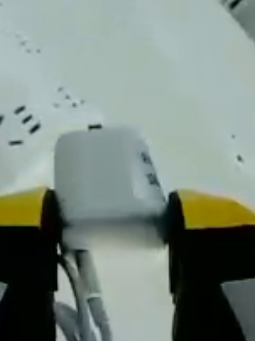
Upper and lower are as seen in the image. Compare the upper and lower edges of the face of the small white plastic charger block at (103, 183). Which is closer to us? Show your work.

Normal (right, down, forward): [-0.03, -0.70, -0.71]
Result: The lower edge

